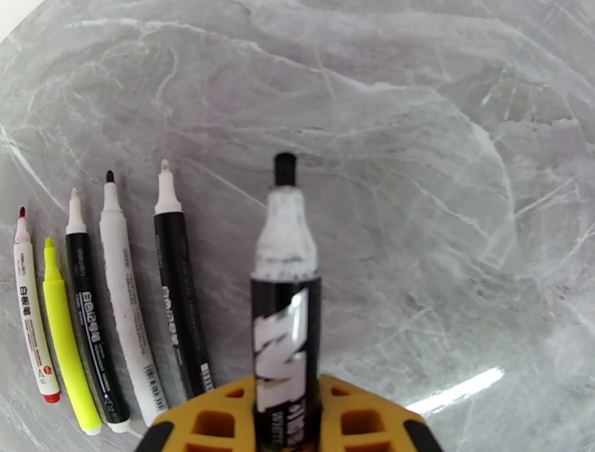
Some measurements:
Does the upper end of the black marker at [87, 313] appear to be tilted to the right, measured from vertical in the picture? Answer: no
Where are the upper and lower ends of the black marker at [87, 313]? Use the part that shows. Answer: [75, 189] and [124, 432]
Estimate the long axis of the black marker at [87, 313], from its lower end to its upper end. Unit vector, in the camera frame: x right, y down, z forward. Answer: x=-0.19, y=-0.97, z=0.12
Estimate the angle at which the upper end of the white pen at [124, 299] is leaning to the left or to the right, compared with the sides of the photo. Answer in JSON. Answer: {"direction": "left", "degrees": 11}
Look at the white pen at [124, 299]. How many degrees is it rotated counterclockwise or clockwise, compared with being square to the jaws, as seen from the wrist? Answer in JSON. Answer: {"direction": "CCW", "degrees": 15}
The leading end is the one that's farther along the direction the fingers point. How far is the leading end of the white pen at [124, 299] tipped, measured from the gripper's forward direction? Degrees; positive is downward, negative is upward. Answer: -56
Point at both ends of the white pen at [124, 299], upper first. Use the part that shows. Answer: [110, 170] and [160, 423]
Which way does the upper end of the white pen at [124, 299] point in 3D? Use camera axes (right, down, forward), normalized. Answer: x=-0.21, y=-0.97, z=0.13
